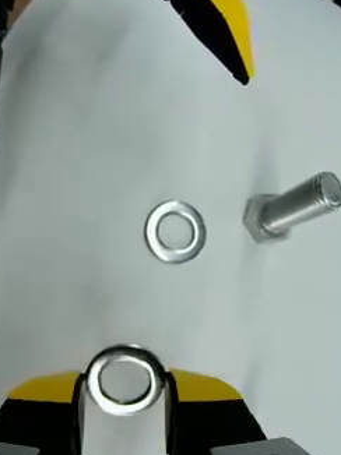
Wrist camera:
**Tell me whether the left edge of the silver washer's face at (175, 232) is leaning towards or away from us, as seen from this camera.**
Towards

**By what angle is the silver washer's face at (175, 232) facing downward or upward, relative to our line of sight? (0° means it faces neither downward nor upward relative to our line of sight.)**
11 deg up

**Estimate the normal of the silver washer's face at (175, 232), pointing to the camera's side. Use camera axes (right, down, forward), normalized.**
[0.24, -0.20, -0.95]

